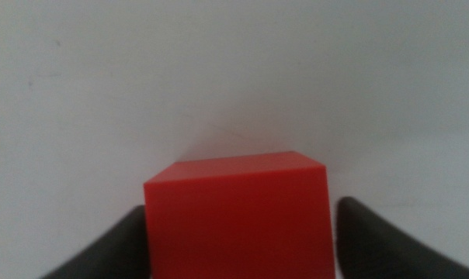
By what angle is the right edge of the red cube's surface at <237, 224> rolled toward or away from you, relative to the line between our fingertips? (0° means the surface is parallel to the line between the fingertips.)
3 deg away
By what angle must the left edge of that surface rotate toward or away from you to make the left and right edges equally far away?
turn it 2 deg away from me
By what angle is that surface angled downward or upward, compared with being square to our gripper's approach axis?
24 deg up
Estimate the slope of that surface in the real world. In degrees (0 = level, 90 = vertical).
5 deg
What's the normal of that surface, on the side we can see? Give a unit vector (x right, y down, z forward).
(0.03, -0.04, -1.00)
